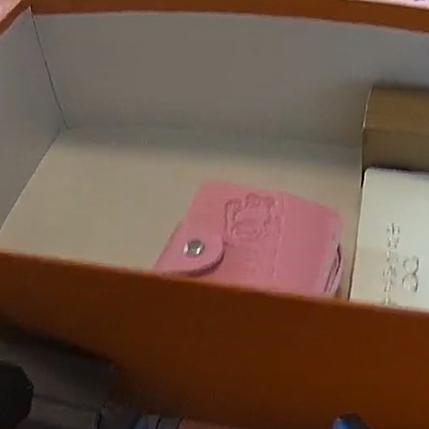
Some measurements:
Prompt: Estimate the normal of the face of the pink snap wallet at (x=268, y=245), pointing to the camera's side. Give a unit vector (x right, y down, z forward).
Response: x=0.09, y=-0.66, z=-0.74

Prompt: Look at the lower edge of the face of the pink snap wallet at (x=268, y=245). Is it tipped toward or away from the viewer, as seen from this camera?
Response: toward

